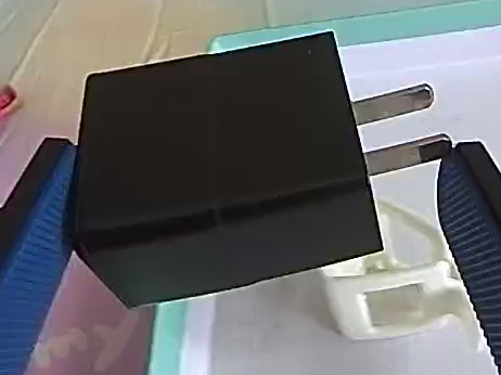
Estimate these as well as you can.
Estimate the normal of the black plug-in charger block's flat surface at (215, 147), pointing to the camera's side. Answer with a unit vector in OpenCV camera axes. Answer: (-0.17, -0.47, -0.87)
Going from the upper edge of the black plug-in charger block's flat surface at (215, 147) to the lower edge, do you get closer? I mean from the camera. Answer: yes
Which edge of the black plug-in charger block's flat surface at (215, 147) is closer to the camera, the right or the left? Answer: right
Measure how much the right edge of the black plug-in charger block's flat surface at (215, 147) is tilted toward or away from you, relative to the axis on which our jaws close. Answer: toward by 10 degrees
